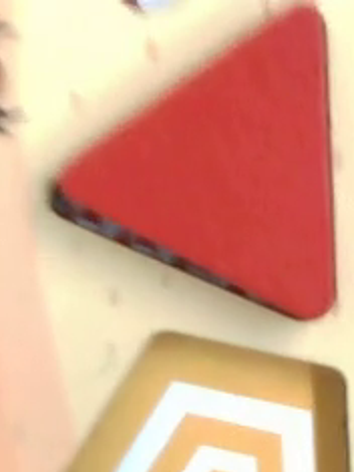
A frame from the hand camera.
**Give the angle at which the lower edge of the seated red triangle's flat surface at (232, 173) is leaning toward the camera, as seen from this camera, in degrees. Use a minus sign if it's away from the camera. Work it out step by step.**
Normal (right, down, forward): x=0.02, y=-0.06, z=-1.00
Result: 6

